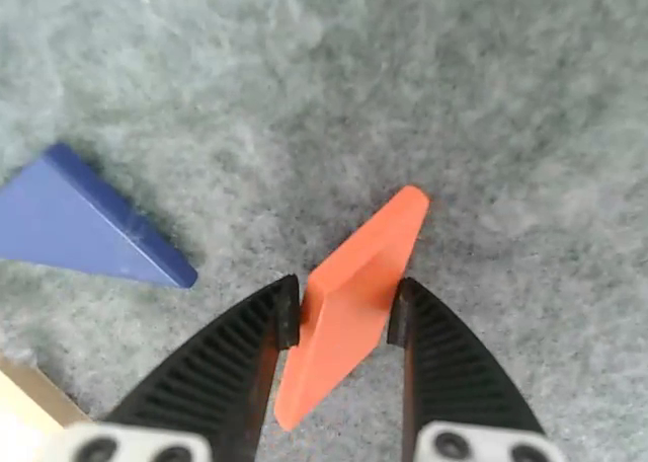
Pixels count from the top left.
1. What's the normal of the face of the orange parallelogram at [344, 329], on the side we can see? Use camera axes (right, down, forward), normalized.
(0.46, 0.55, -0.70)
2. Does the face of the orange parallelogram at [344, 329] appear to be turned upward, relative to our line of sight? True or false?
False.
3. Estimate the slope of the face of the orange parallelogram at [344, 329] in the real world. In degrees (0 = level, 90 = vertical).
33 deg.
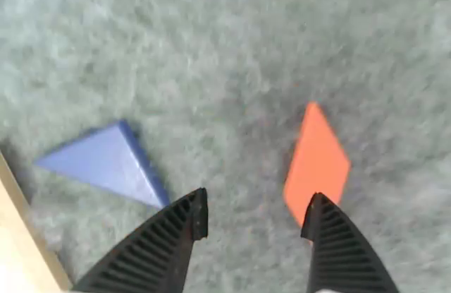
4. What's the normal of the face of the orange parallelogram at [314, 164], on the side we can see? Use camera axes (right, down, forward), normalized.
(0.33, 0.09, -0.94)
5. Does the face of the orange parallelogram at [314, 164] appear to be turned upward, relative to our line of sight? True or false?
False.
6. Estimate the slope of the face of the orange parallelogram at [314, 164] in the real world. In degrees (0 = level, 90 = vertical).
19 deg.
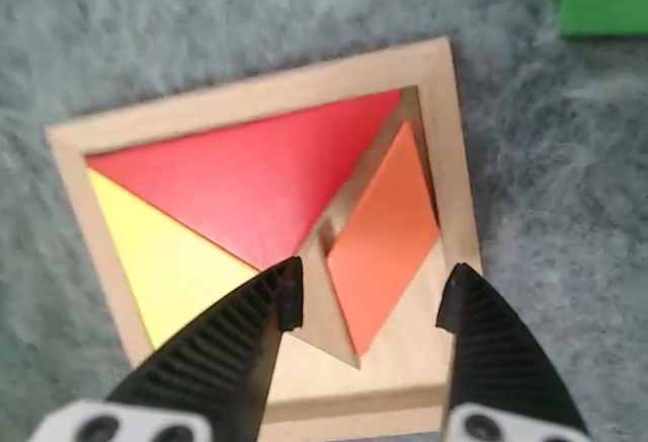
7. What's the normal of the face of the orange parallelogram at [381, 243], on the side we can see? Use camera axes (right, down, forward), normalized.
(-0.08, 0.33, -0.94)
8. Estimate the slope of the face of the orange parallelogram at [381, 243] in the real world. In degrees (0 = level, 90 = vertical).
2 deg.
